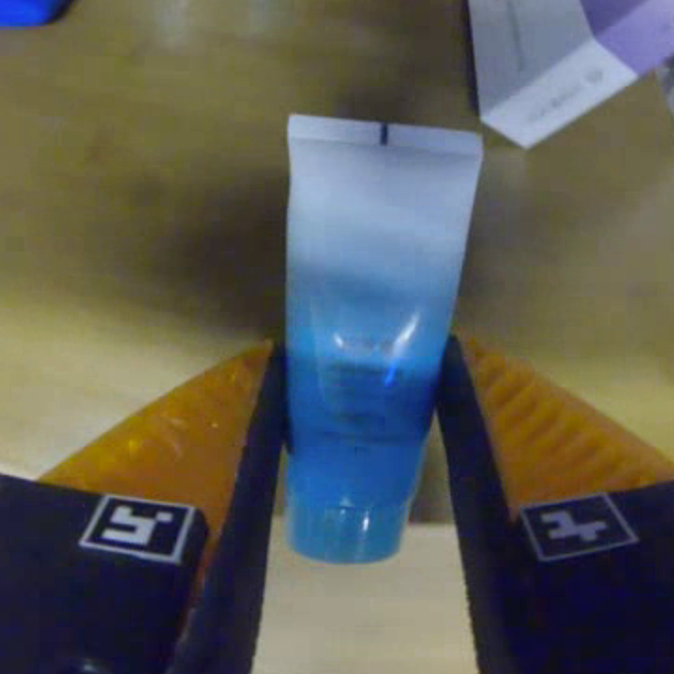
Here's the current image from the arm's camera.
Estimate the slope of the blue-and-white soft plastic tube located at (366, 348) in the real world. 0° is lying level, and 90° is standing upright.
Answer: 37°
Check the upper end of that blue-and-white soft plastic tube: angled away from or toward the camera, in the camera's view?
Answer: Toward
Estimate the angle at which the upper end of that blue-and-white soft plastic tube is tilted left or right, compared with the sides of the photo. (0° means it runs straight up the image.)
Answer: Right by 5°
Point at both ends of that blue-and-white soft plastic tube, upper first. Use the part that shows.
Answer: (385, 122) and (345, 565)
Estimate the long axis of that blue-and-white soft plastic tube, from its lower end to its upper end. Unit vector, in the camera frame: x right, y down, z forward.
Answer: x=0.06, y=-0.93, z=-0.36
